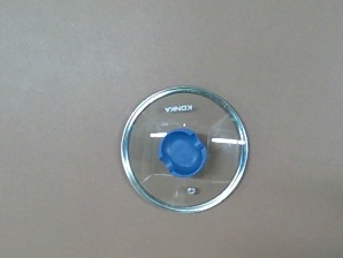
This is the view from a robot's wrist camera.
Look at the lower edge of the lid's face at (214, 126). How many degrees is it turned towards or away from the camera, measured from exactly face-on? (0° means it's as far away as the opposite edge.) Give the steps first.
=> Normal (right, down, forward): x=-0.07, y=0.03, z=-1.00
Result: 1 deg away from the camera.
